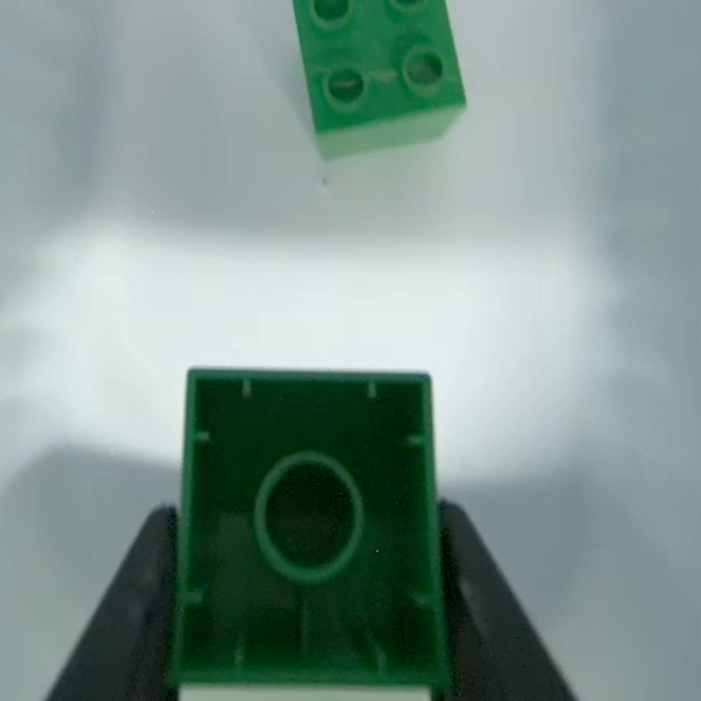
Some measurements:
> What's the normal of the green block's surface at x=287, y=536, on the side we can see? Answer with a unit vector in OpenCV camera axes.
[0.08, -0.03, -1.00]
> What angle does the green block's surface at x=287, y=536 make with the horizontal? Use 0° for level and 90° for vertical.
10 degrees
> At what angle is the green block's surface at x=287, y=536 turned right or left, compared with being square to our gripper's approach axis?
0 degrees
